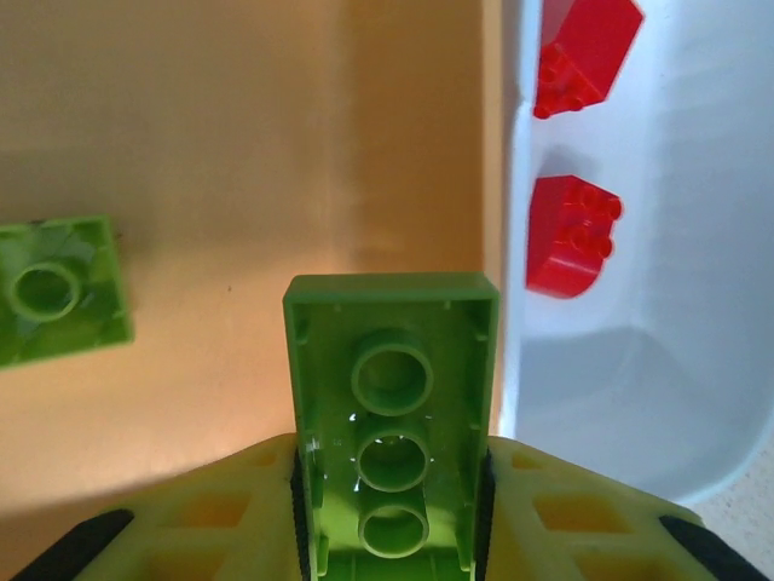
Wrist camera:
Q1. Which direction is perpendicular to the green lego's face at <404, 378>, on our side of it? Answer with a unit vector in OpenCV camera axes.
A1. (0.01, 0.34, -0.94)

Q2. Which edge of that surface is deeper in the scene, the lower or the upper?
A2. Lower.

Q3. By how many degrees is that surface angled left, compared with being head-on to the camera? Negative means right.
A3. -3

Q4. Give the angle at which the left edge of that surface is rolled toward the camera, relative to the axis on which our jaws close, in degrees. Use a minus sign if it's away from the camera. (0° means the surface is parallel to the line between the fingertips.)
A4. 2

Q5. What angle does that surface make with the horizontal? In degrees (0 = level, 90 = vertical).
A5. 30 degrees.

